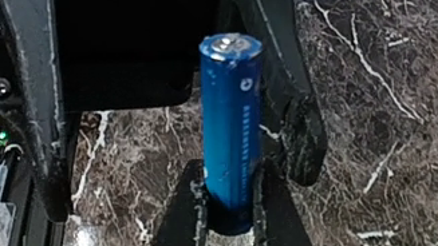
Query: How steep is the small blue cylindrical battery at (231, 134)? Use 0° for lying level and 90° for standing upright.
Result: 74°.
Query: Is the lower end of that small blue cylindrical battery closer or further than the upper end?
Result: Further.
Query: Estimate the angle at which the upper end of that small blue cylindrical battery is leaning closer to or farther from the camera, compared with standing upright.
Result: Farther from the camera by 16°.
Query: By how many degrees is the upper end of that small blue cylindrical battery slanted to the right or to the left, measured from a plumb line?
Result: To the right by 2°.
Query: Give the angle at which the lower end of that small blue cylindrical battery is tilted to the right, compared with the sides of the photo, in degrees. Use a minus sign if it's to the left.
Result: -2
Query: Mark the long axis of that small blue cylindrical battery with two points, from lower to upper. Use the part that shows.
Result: (228, 234) and (235, 34)
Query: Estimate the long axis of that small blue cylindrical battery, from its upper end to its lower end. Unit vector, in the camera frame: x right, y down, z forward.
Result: [-0.02, 0.82, 0.58]
